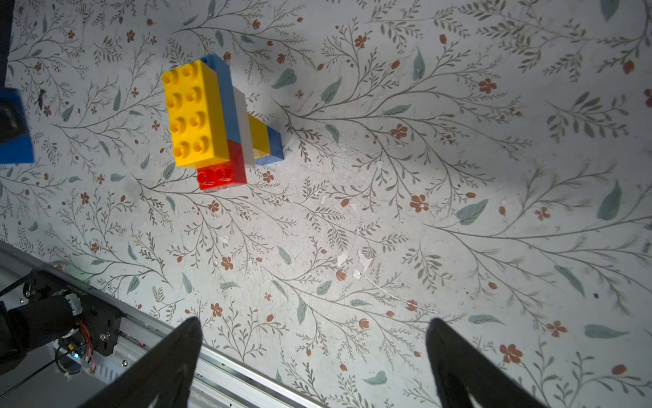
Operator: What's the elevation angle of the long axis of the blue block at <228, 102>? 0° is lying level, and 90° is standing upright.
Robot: 2°
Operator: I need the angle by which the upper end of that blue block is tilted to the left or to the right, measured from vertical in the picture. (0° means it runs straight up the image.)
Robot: 9° to the left
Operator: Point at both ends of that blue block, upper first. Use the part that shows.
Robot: <220, 53> and <235, 144>
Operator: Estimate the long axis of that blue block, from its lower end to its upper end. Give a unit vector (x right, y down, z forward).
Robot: [-0.17, -0.98, -0.03]
